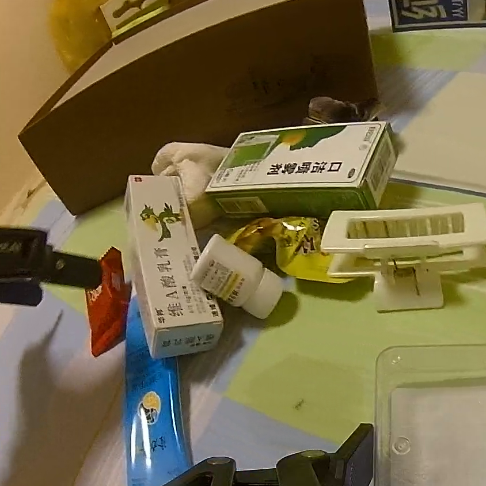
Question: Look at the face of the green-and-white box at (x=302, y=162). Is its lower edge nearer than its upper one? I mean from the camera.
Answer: Yes.

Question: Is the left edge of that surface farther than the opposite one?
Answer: Yes.

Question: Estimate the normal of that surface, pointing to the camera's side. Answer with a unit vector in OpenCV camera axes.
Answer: (-0.50, -0.56, -0.66)

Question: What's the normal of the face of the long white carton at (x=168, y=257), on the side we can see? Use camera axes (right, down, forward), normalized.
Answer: (0.29, -0.72, -0.63)

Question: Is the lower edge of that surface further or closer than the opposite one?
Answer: Closer.

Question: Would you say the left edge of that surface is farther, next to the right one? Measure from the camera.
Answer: No.

